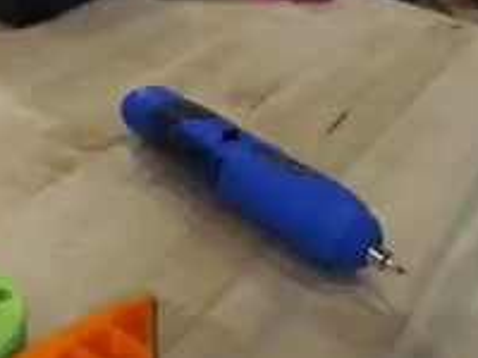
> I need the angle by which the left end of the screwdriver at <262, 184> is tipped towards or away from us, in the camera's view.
Away by 35 degrees.
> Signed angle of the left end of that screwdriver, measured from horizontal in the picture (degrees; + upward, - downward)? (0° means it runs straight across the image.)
34
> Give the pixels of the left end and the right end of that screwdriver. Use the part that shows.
<128, 92> and <398, 276>
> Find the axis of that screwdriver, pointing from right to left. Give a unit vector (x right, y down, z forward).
[-0.68, -0.47, 0.57]
